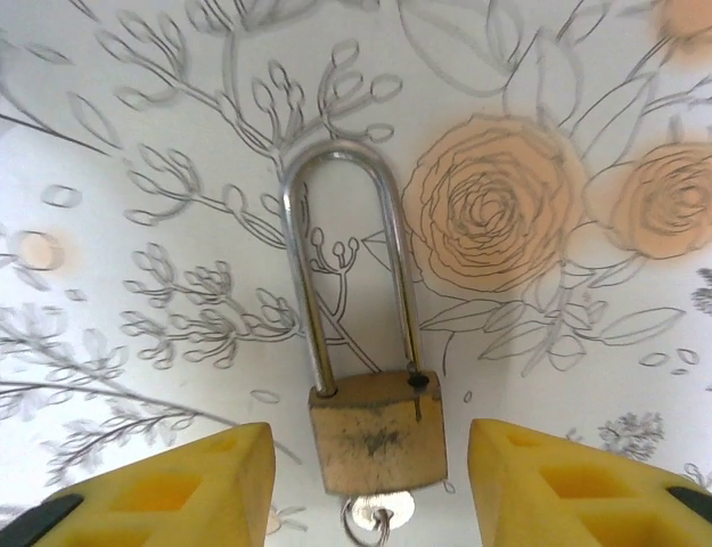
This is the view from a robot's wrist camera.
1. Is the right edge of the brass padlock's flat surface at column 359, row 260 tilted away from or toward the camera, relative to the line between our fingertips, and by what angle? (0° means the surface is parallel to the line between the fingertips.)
3 deg away.
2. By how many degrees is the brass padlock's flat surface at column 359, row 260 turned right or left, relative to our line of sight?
2 deg right.
